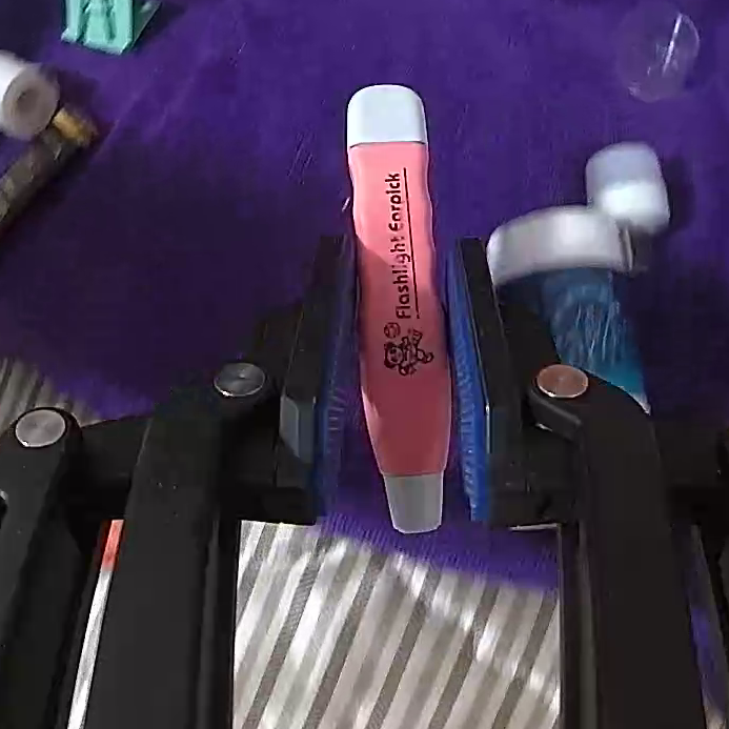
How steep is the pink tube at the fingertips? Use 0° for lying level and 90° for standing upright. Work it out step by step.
Ends: upper [384, 85]; lower [414, 533]
Axis, lower to upper (right, down, forward): x=-0.05, y=-1.00, z=0.02
Up: x=-0.17, y=-0.17, z=-0.97
Result: 9°
